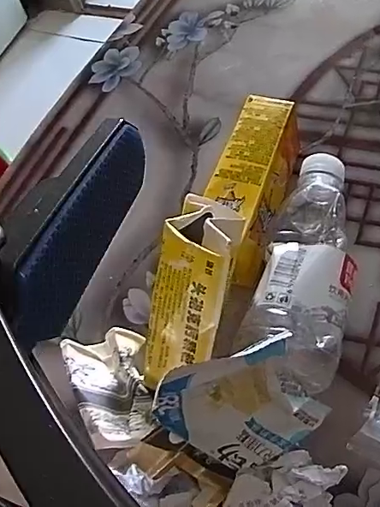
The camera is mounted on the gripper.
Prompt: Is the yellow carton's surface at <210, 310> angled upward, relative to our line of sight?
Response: Nope

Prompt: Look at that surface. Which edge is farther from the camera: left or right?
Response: Left

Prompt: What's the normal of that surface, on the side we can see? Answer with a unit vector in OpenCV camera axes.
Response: x=-0.42, y=0.21, z=-0.88

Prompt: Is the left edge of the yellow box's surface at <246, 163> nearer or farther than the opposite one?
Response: Farther

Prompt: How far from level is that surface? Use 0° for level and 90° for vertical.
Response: 4 degrees

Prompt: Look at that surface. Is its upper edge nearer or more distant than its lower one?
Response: More distant

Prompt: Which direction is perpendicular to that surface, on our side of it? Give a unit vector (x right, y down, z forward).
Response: x=-0.24, y=-0.43, z=-0.87

